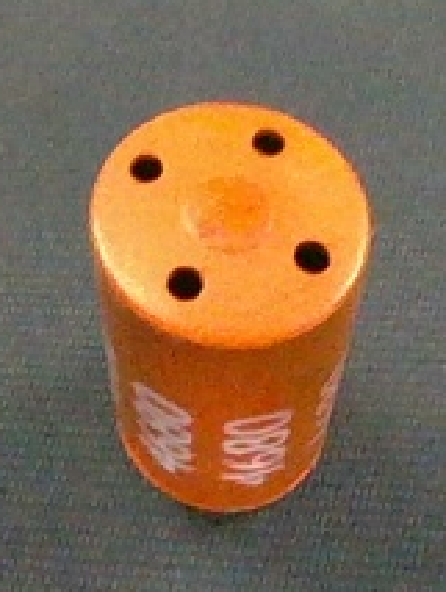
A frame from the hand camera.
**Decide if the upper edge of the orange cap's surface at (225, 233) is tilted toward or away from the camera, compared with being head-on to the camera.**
Away

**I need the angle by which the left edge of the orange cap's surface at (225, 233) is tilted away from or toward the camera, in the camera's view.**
4° toward

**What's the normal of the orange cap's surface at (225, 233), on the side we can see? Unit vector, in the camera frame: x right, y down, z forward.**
(0.06, -0.48, -0.88)

